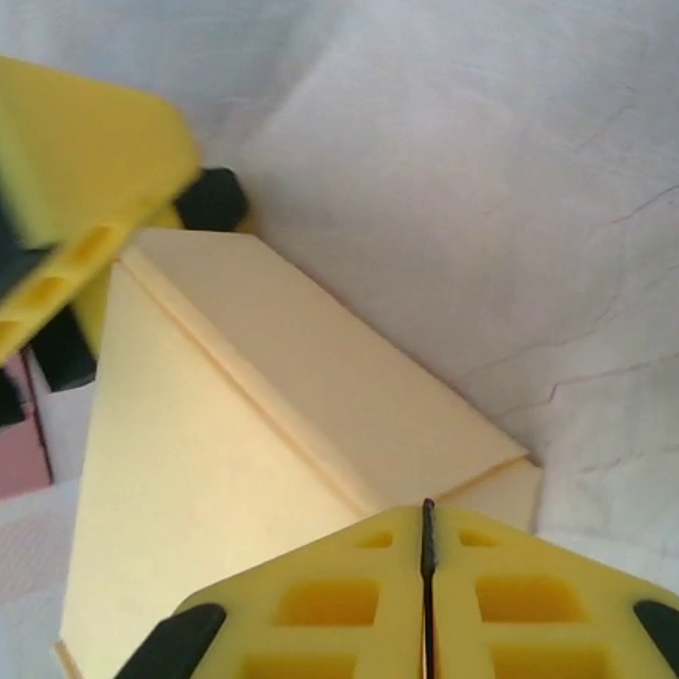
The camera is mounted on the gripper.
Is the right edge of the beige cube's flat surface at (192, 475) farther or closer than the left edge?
Closer
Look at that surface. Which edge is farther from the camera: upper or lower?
The lower edge
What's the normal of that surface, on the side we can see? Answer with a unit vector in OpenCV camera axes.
(-0.70, 0.17, -0.69)
